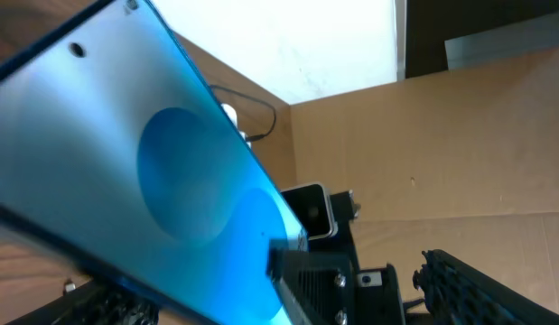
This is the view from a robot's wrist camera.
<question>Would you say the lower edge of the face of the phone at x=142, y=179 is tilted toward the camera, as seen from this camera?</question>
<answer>yes</answer>
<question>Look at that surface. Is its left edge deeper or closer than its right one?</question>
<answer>closer</answer>
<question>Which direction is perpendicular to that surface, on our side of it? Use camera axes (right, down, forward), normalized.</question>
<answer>(0.92, -0.19, -0.35)</answer>
